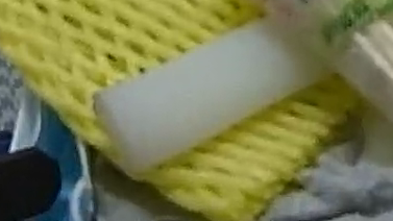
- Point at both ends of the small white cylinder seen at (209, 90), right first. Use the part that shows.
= (315, 39) and (105, 142)
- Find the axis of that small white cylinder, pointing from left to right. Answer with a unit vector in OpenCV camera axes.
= [0.85, -0.43, 0.31]
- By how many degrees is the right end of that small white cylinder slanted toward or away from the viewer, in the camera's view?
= away from the viewer by 20 degrees
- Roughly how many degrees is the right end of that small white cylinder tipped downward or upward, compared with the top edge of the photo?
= upward by 26 degrees
